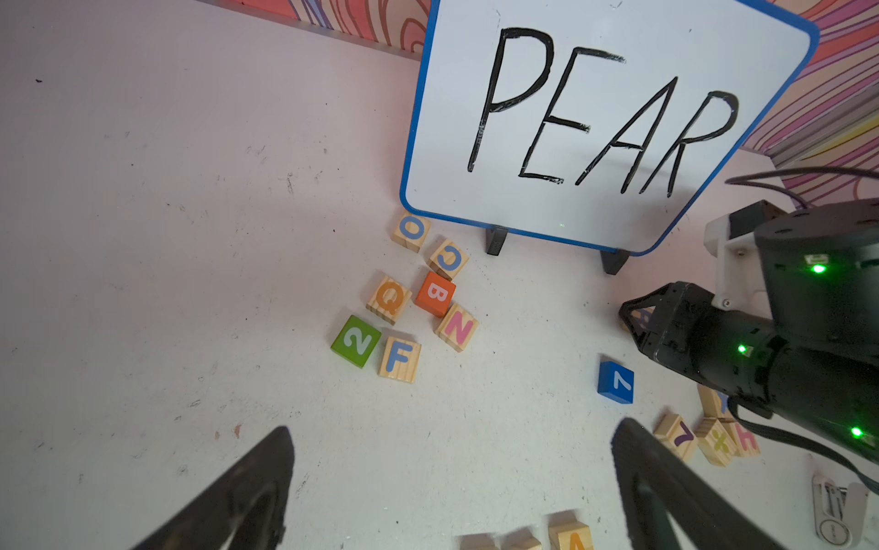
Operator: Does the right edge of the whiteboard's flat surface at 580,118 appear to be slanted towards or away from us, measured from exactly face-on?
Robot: Away from us.
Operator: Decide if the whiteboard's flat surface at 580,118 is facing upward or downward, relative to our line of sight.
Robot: Downward.
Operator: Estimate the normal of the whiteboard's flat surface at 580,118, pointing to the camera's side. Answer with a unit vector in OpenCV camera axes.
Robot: [0.07, 0.67, -0.74]
